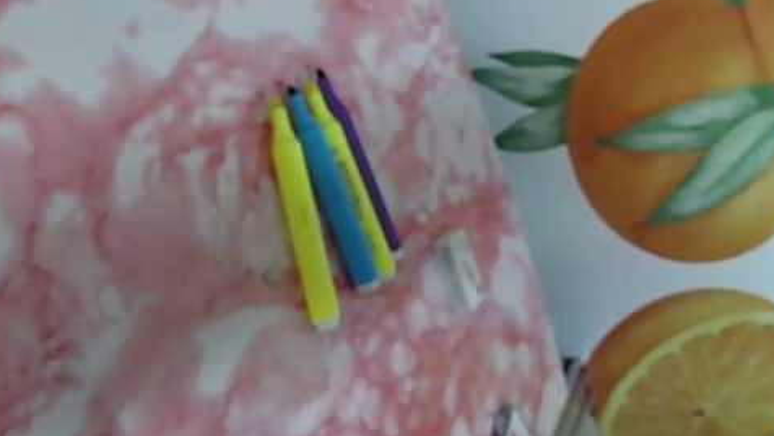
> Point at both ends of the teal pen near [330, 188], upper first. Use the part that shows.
[293, 87] and [368, 290]
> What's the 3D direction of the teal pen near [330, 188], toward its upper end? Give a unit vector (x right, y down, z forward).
[-0.33, -0.92, -0.20]
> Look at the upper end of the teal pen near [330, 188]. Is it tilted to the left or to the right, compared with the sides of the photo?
Left.
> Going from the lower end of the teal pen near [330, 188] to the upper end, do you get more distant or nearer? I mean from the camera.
Nearer.
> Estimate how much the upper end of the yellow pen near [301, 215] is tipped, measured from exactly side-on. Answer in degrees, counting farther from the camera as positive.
2
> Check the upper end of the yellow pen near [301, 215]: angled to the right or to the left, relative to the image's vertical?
Left.
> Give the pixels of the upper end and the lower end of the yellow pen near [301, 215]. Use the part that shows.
[274, 101] and [328, 329]
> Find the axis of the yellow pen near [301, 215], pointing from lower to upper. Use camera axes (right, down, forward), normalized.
[-0.23, -0.97, 0.00]
